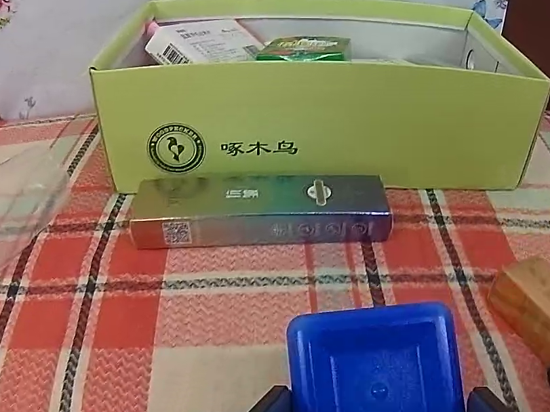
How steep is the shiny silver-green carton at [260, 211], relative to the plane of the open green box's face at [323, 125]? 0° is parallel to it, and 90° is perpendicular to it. 2 deg
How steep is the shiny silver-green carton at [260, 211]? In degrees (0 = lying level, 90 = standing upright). 1 deg
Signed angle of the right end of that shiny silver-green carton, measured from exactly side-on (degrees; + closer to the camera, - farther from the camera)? -1
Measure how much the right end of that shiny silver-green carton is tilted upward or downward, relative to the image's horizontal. up by 2 deg
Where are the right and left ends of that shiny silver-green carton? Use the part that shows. [391, 208] and [129, 218]
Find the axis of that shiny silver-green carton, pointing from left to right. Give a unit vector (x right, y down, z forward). x=1.00, y=-0.03, z=0.04
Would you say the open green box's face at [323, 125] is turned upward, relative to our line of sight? no
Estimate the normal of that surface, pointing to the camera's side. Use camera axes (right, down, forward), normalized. x=0.01, y=0.63, z=-0.77
